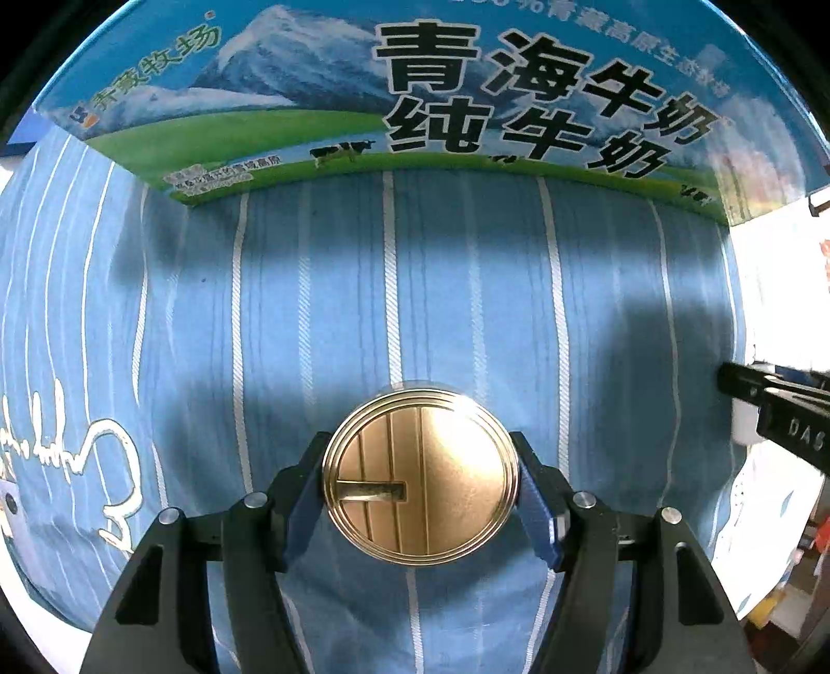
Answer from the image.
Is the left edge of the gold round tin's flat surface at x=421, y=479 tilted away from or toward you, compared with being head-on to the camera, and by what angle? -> 0 degrees.
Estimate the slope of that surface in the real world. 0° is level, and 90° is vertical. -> 5 degrees.
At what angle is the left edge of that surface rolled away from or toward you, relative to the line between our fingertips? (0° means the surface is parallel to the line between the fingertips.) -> Away by 2 degrees.
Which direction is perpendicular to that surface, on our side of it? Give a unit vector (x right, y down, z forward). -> [-0.02, -0.15, -0.99]
